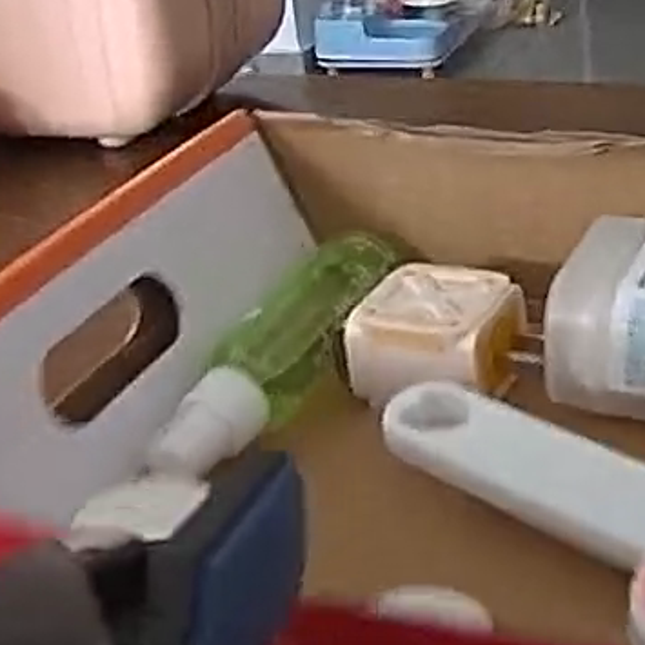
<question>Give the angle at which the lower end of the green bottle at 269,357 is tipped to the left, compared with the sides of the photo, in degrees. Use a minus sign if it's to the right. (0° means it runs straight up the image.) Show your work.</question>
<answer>Ends: lower 166,485; upper 374,229
Result: 39</answer>
